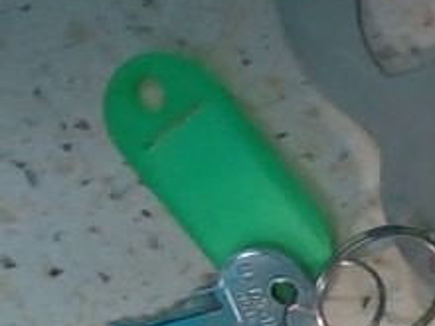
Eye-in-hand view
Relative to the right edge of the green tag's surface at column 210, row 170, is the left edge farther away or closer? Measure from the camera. Farther away.
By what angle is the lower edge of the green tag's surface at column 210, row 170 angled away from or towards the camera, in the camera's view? Away by 8°.
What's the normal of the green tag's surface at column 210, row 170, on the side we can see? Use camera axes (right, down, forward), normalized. x=-0.47, y=0.11, z=-0.88
